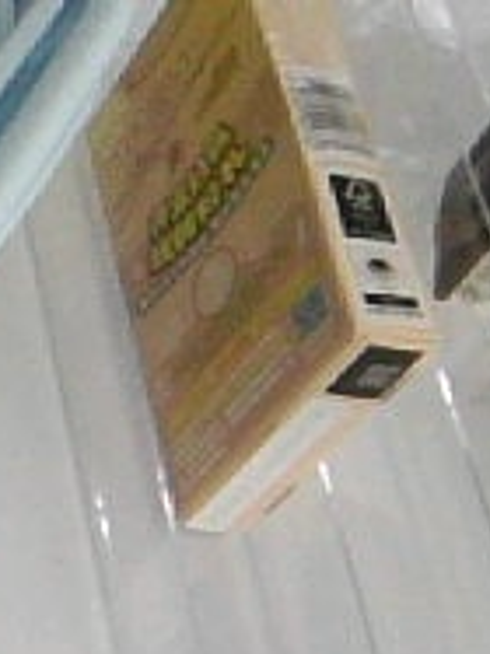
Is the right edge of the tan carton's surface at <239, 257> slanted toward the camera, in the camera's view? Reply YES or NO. YES
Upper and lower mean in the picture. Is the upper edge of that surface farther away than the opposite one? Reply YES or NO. YES
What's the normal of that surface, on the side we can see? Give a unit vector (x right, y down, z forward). [-0.83, -0.16, -0.54]
